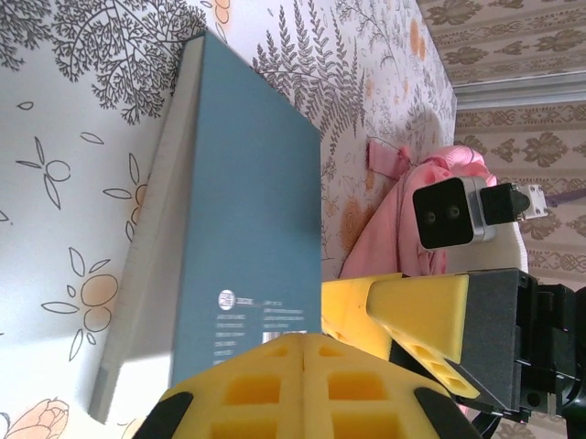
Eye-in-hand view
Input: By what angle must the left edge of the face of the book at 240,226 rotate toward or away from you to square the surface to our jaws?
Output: Turn it 58° away from me
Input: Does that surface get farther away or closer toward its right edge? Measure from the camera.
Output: Farther away
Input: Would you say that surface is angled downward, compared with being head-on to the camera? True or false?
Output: False
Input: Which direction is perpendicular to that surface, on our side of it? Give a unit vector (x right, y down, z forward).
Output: (0.83, -0.11, -0.54)
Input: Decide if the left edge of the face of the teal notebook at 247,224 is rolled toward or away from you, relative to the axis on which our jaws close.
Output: Toward me
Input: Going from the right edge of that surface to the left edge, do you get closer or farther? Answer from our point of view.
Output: Closer
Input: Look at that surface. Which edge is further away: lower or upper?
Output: The upper edge
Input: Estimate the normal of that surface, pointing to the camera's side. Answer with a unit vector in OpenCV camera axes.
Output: (0.83, -0.11, -0.54)
